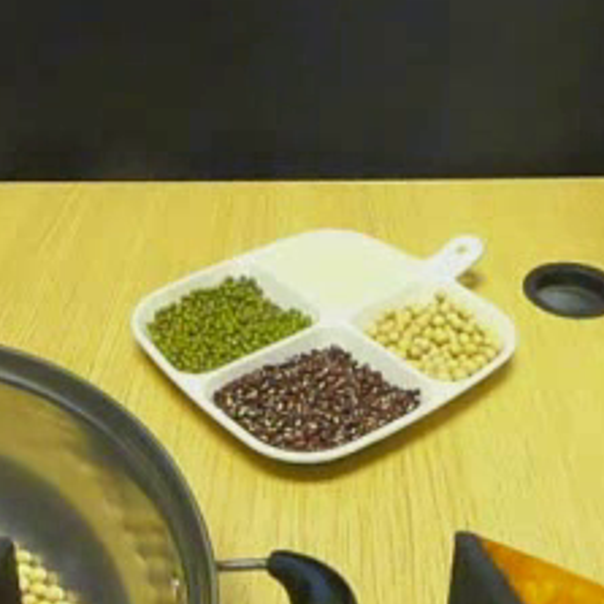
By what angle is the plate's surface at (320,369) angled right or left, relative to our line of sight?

1° left

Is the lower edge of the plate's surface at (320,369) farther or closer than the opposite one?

Closer

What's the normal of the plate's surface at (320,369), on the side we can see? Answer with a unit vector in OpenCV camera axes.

x=-0.03, y=-0.80, z=-0.60

